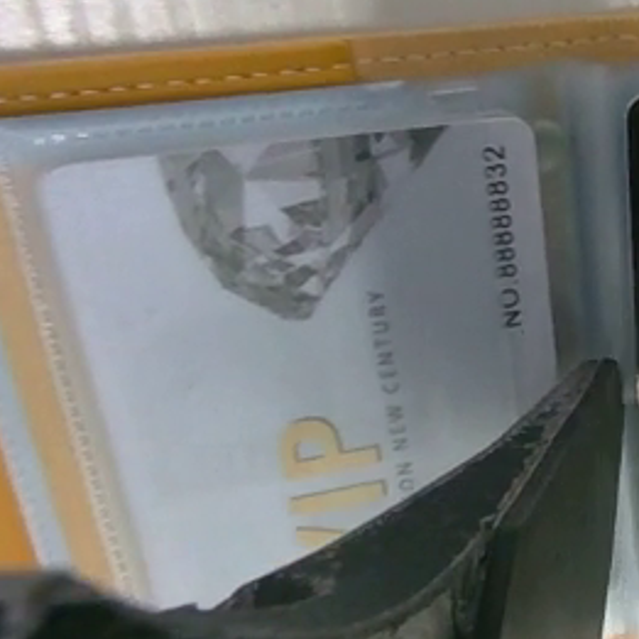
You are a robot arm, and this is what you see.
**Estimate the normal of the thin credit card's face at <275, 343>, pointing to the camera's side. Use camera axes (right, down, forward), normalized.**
x=-0.06, y=0.41, z=-0.91

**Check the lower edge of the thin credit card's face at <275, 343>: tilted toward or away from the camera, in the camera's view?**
Away

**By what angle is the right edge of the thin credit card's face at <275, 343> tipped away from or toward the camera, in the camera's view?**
Toward by 6 deg

